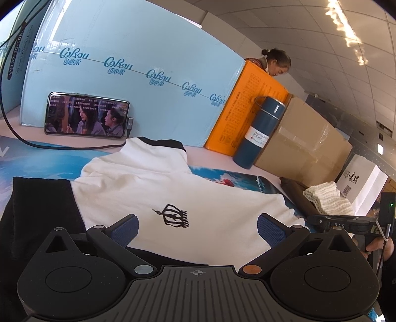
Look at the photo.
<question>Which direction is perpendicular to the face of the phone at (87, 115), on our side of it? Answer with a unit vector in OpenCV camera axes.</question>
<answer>(0.61, 0.34, -0.72)</answer>
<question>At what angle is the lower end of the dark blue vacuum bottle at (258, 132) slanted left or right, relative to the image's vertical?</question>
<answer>left by 30 degrees</answer>
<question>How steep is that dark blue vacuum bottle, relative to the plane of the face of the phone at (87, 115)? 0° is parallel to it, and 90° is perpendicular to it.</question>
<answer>15 degrees</answer>
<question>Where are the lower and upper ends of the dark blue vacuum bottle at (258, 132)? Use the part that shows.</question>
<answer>(239, 165) and (277, 100)</answer>
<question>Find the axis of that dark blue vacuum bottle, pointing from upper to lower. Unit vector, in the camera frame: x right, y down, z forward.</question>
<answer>(-0.43, 0.82, 0.37)</answer>
